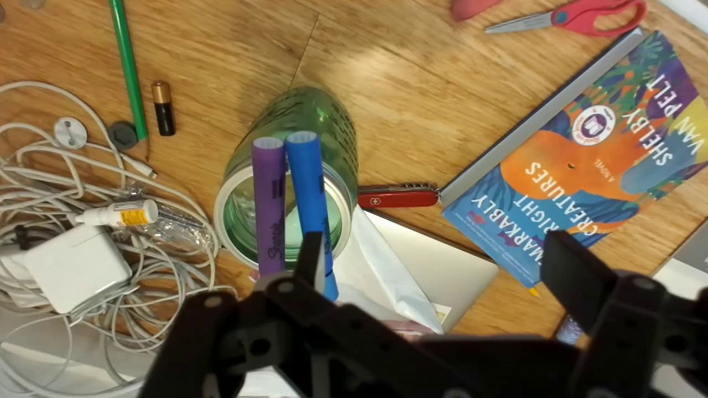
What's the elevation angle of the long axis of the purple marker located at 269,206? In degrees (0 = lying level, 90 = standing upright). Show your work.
Ends: upper 268,137; lower 271,275
Axis, lower to upper (right, down, forward): (0.08, -0.87, -0.48)
Up: (0.01, 0.48, -0.88)
Result: 1 deg.
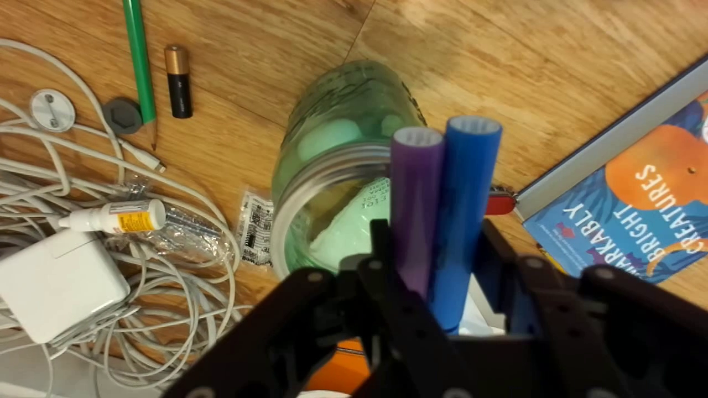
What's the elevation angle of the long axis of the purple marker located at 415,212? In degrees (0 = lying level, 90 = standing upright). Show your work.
Ends: upper 417,127; lower 412,298
Axis, lower to upper (right, down, forward): (-0.06, -0.86, -0.51)
Up: (0.02, 0.48, -0.88)
Result: 2 deg.
